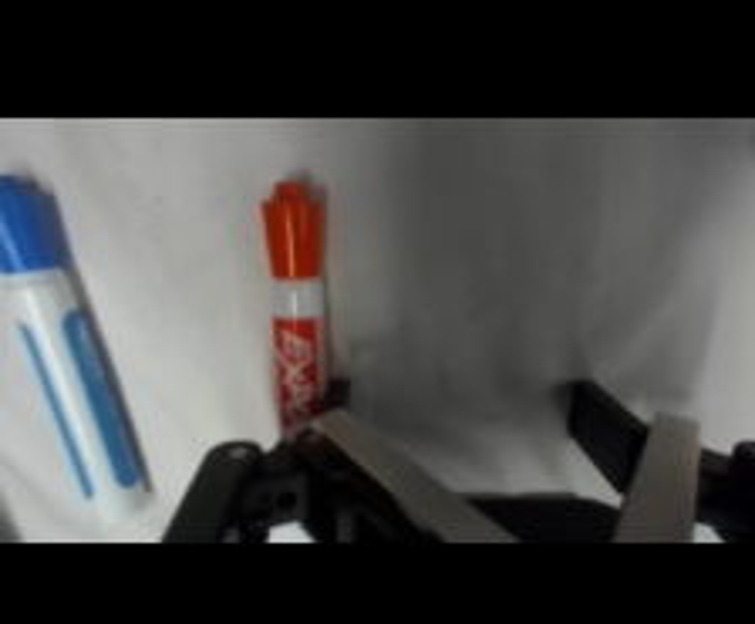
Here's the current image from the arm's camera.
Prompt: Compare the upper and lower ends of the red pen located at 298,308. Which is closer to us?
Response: upper

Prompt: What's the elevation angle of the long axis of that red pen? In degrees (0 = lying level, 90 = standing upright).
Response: 0°

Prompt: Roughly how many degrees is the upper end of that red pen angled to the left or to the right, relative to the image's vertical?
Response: 3° left

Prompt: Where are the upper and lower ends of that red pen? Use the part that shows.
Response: 291,183 and 304,428

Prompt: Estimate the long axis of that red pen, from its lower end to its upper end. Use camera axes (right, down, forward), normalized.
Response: (0.00, -0.98, -0.22)

